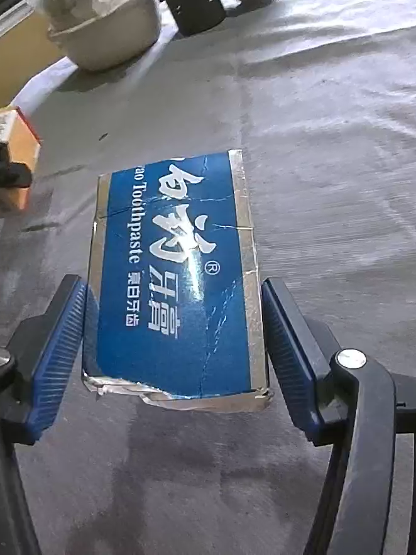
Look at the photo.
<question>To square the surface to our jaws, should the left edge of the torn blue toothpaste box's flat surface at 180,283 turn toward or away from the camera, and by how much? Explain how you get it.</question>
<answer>Normal (right, down, forward): (-0.07, -0.41, -0.91)
Line between the fingertips: (0.99, -0.01, 0.11)
Result: turn it 9 degrees toward the camera</answer>
